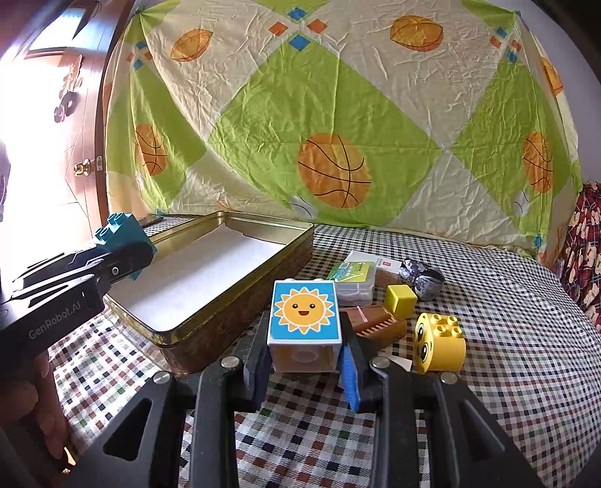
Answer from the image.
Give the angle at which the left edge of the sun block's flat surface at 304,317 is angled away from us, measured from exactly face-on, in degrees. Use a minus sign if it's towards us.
1
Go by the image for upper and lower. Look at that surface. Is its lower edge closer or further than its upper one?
closer
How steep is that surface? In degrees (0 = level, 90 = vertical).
15°
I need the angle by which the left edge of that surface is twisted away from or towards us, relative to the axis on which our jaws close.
away from us by 2°
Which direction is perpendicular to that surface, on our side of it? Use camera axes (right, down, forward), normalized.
[-0.03, -0.82, -0.58]
